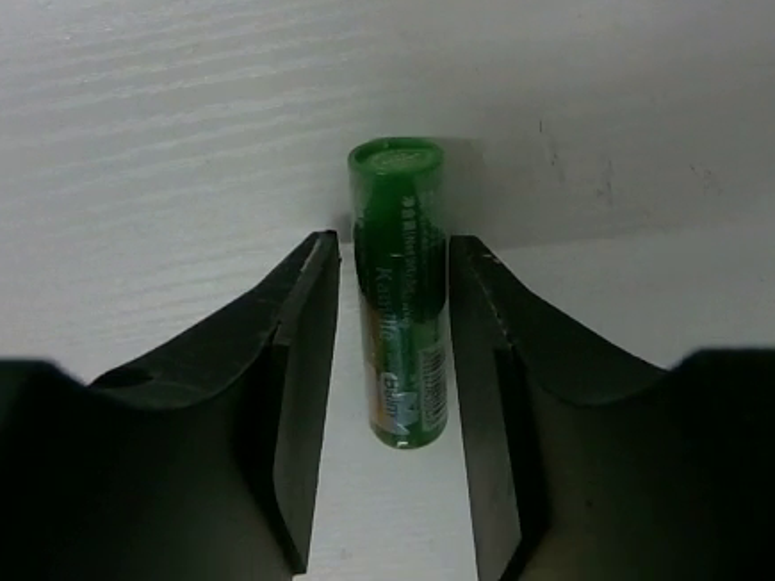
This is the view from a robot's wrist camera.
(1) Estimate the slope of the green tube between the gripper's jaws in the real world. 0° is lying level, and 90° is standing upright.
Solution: 2 degrees.
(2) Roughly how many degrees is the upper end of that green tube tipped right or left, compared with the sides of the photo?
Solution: 5 degrees left.
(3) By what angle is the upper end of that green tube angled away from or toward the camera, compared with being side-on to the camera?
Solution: 30 degrees toward the camera.
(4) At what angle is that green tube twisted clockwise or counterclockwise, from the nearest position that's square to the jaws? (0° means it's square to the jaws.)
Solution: 5 degrees counterclockwise.
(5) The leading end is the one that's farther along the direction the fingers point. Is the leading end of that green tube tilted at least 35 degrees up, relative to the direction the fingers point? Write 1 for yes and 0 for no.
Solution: 1
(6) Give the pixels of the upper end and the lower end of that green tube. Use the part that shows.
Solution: (389, 138) and (416, 447)
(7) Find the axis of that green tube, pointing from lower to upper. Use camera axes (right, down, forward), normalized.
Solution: (-0.08, -0.87, -0.48)
